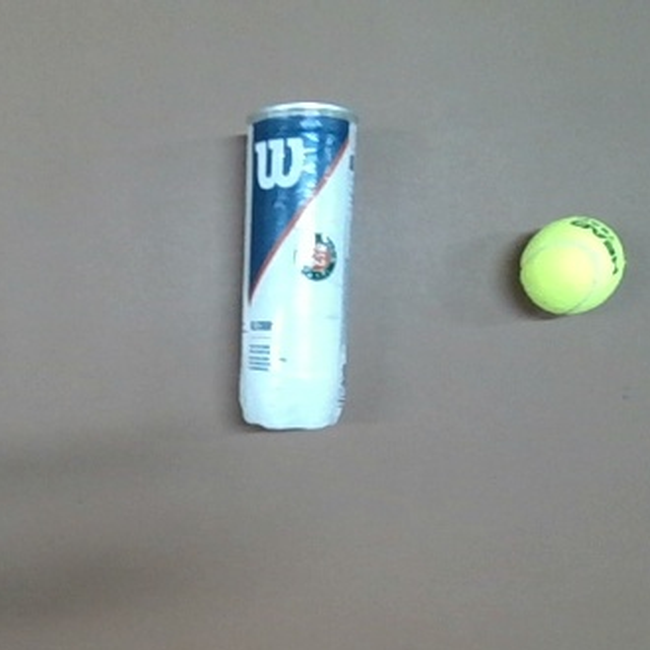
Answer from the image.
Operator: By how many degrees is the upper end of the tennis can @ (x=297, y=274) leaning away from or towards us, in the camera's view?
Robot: Away from us by 4°.
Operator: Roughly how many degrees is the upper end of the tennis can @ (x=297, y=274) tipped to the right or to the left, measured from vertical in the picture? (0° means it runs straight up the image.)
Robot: To the right by 4°.
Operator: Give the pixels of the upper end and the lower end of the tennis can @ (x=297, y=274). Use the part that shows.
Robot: (x=309, y=103) and (x=286, y=429)
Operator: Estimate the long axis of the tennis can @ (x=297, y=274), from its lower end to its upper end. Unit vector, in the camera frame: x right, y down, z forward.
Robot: [0.06, -1.00, 0.00]
